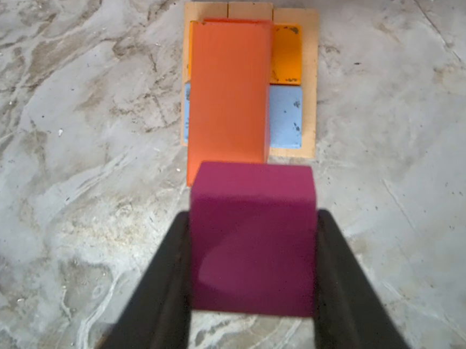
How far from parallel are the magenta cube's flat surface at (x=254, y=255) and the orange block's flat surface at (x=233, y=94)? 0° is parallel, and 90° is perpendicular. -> 4°
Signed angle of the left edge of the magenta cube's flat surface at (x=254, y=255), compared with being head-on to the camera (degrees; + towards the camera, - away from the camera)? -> -5
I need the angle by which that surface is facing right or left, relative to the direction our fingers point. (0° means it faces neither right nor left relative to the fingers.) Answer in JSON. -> {"direction": "left", "degrees": 5}
